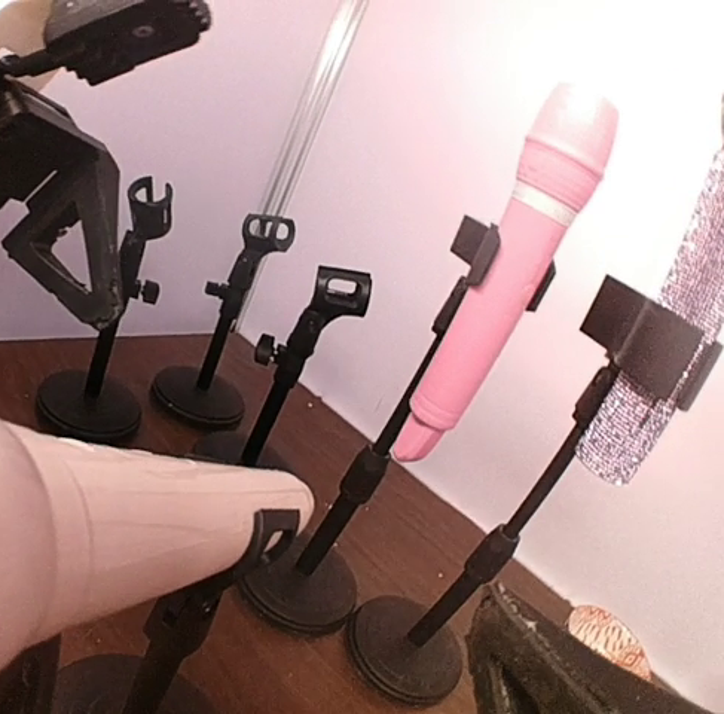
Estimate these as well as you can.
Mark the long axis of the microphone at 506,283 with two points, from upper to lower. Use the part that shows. 591,92 and 403,463
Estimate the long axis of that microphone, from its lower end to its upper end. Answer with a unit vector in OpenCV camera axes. x=0.40, y=-0.82, z=-0.41
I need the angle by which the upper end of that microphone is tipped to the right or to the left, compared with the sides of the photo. to the right by 27 degrees
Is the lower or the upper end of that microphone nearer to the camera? the upper end
